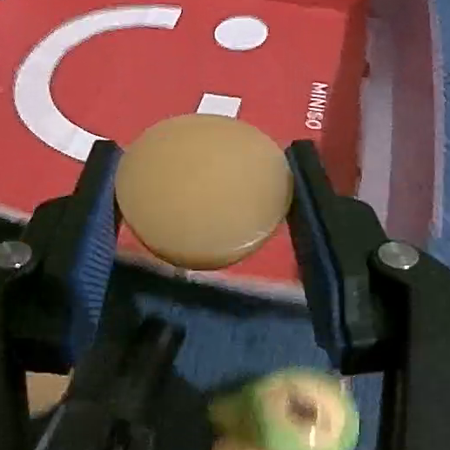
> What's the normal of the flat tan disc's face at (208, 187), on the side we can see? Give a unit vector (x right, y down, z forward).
(0.03, -0.41, -0.91)
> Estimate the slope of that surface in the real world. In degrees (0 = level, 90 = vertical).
10 deg
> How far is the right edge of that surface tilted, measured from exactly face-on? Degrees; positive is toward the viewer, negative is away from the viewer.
0
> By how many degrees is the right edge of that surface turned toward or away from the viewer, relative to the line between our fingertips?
toward the viewer by 1 deg
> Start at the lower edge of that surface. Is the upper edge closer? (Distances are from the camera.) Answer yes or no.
no
